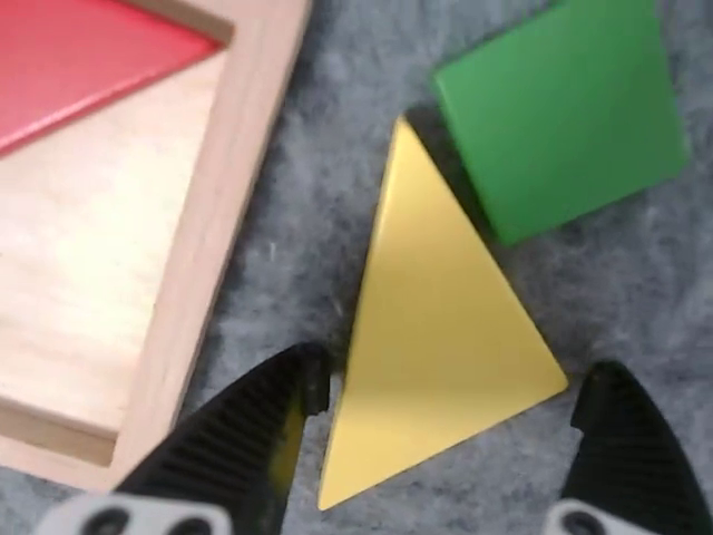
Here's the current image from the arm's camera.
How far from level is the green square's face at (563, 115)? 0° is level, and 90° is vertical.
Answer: 1 degree.
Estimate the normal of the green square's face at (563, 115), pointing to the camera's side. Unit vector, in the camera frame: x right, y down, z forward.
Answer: x=0.01, y=0.36, z=-0.93
